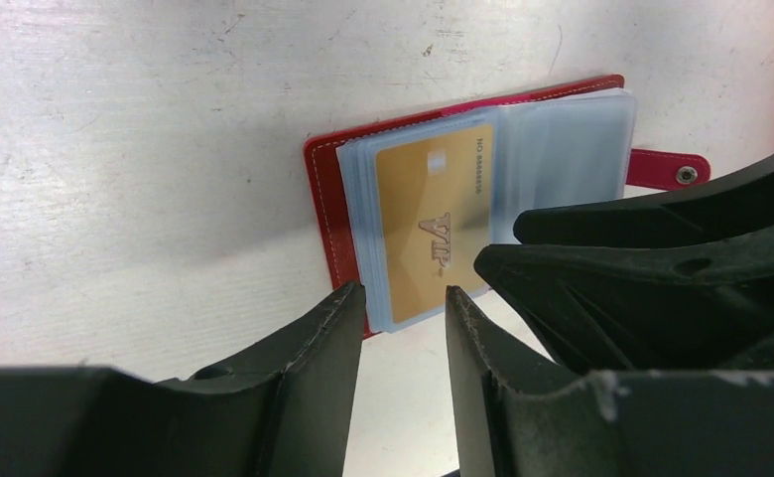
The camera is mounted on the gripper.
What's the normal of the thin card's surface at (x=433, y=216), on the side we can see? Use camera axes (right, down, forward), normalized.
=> (0.39, 0.45, -0.80)
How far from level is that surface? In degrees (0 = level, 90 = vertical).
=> 0°
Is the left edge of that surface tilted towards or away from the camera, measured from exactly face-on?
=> towards the camera
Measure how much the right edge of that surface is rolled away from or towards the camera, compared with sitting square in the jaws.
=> 27° away from the camera
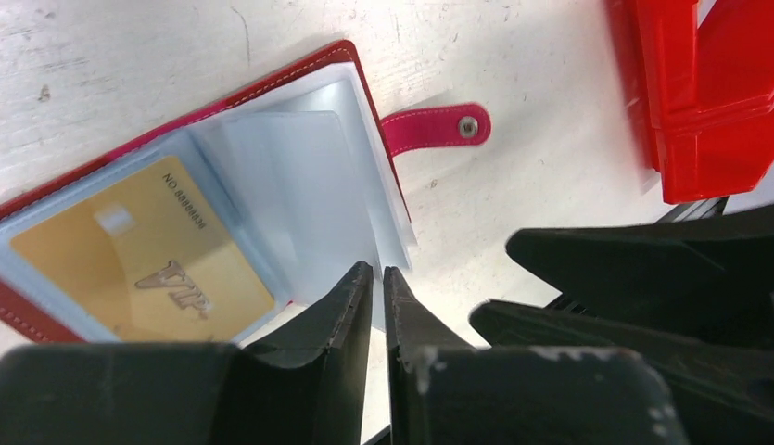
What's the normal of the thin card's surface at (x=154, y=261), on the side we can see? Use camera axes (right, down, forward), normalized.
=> (0.58, 0.40, -0.71)
